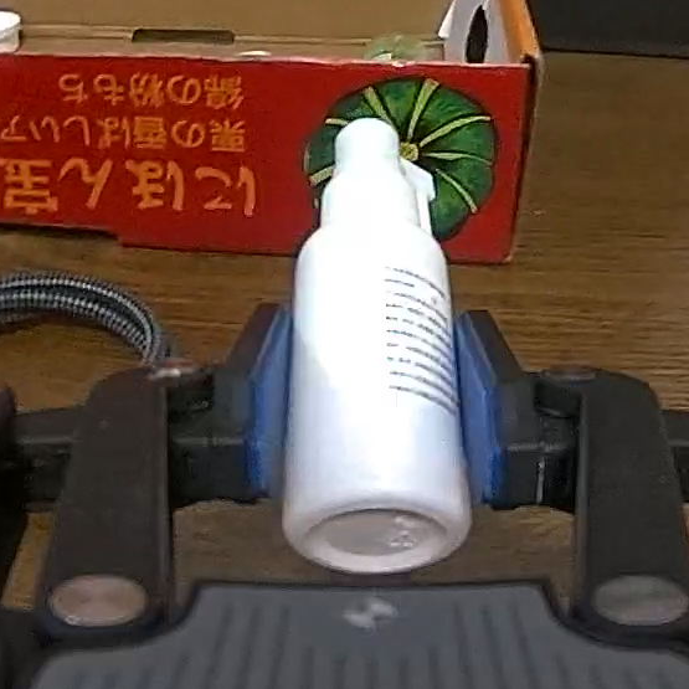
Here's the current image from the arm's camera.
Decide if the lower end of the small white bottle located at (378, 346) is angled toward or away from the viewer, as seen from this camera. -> Toward the viewer
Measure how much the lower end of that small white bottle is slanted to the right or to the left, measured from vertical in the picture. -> 1 degree to the left
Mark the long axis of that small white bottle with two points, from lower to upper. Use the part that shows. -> (373, 573) and (382, 118)
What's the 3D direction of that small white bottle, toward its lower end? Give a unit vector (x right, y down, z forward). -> (-0.04, 0.67, -0.74)
